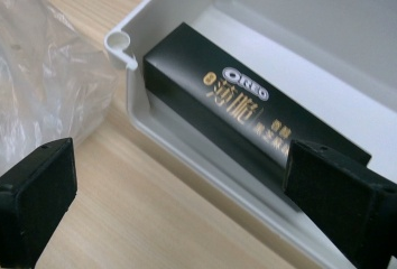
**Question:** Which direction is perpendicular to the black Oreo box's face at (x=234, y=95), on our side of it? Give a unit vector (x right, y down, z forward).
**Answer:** [0.15, -0.31, -0.94]

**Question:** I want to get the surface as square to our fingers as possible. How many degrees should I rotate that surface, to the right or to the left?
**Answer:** turn it right by 1°

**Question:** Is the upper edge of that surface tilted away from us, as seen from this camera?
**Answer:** yes

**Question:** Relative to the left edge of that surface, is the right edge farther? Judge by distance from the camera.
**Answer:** yes

